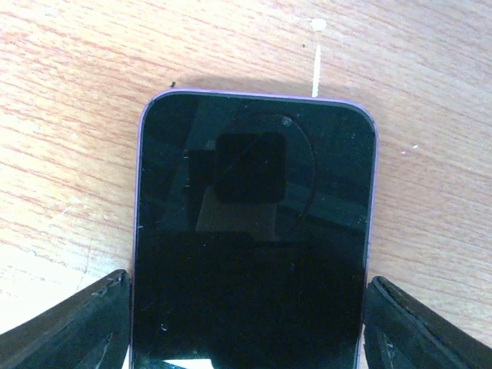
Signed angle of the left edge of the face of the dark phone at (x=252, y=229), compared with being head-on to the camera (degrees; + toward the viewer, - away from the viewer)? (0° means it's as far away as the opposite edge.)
4
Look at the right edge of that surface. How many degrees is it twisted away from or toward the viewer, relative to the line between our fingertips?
Away from the viewer by 4 degrees
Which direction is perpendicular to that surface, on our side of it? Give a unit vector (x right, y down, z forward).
x=0.04, y=0.04, z=-1.00
